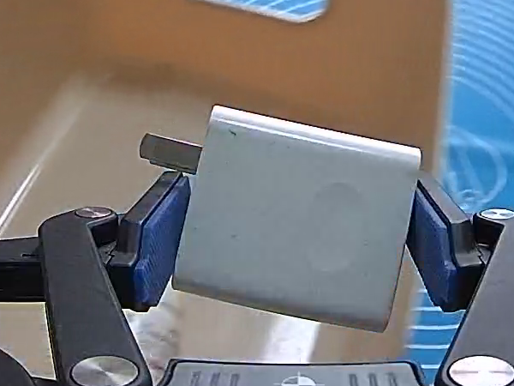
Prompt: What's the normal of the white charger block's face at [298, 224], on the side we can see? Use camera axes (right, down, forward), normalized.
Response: [-0.09, -0.10, -0.99]

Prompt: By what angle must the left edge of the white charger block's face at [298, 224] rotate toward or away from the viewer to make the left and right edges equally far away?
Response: turn it toward the viewer by 1°

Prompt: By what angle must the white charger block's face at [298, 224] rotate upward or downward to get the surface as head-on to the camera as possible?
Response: turn it downward by 3°

